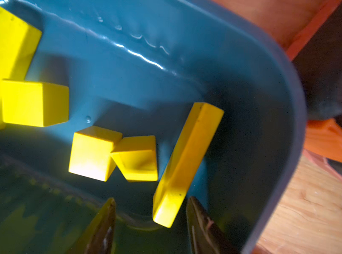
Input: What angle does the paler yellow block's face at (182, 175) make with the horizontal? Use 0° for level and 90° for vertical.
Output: 3 deg
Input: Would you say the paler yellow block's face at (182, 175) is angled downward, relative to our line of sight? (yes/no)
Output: Yes
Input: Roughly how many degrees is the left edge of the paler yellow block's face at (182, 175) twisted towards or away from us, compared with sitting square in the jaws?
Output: 4 deg away from us
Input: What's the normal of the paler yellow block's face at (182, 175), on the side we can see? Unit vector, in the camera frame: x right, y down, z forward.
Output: [0.05, 0.14, -0.99]
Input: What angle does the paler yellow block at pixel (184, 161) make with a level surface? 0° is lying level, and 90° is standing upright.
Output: 0 deg
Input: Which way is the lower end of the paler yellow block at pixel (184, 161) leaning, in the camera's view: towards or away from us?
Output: Away from us
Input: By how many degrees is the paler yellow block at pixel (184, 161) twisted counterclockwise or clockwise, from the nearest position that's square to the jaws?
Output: 24 deg clockwise
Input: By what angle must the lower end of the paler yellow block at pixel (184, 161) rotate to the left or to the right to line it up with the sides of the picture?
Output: Turn it 24 deg to the right
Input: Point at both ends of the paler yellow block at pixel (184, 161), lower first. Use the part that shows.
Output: (157, 223) and (209, 104)
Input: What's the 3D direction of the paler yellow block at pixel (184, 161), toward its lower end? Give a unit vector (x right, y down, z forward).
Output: [-0.40, 0.91, 0.09]
